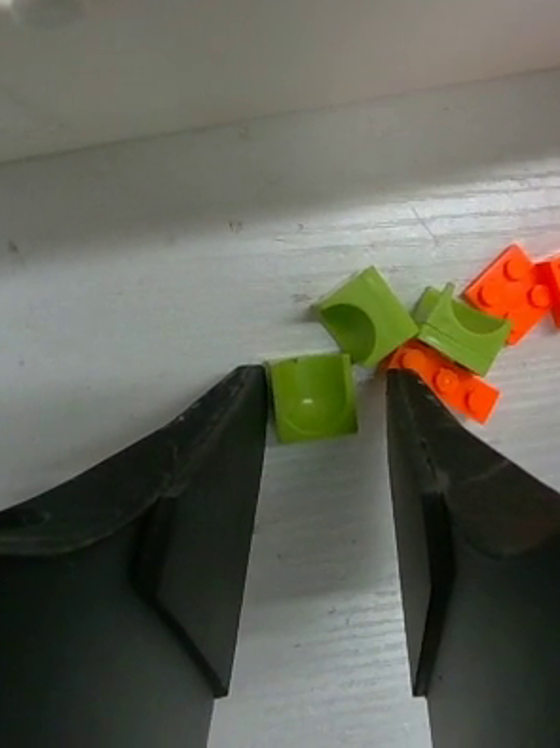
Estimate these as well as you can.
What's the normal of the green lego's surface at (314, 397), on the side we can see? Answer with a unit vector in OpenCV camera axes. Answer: [0.03, 0.11, -0.99]
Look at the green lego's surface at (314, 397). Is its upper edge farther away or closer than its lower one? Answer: closer
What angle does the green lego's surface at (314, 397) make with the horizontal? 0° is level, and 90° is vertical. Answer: 3°
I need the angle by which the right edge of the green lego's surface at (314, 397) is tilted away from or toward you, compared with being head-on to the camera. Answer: 5° away
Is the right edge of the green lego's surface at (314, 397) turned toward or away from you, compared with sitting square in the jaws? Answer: away
